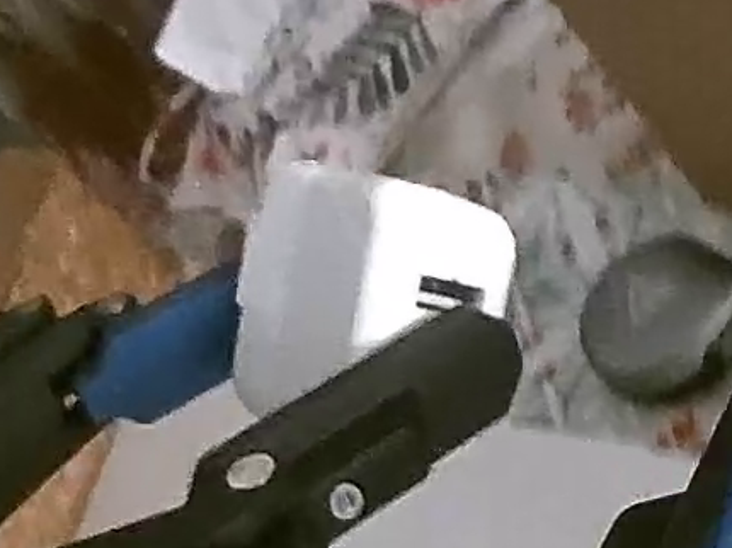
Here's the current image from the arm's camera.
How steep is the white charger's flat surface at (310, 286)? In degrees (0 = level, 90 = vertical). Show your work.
Normal (right, down, forward): x=-0.81, y=-0.11, z=-0.58
Up: x=-0.66, y=-0.51, z=-0.55
Result: 25 deg
